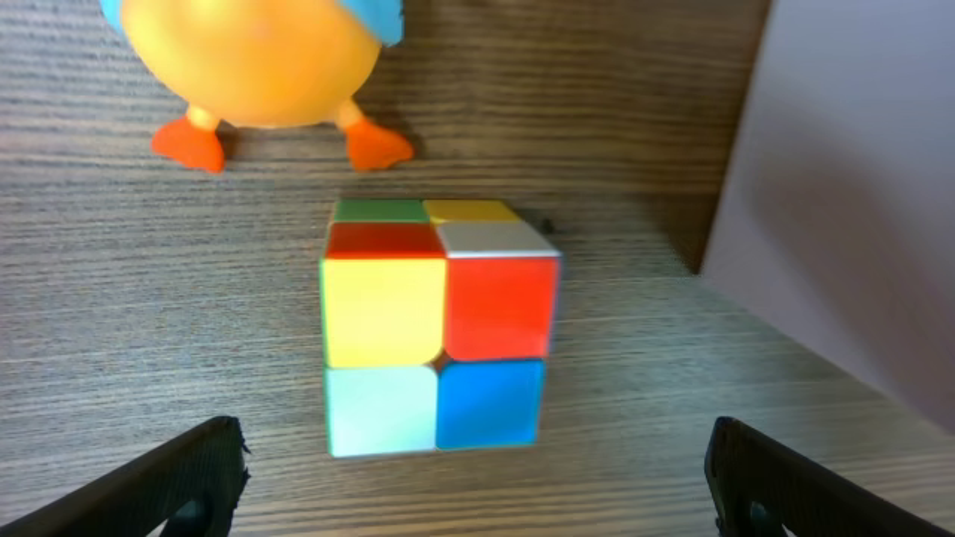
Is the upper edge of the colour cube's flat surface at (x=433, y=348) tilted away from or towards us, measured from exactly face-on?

Towards us.

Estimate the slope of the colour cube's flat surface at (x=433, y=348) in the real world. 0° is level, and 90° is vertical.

1 degree.

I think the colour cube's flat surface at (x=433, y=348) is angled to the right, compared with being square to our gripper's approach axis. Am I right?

Yes.

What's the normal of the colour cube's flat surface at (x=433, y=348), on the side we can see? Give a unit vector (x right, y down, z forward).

x=0.17, y=0.36, z=-0.92

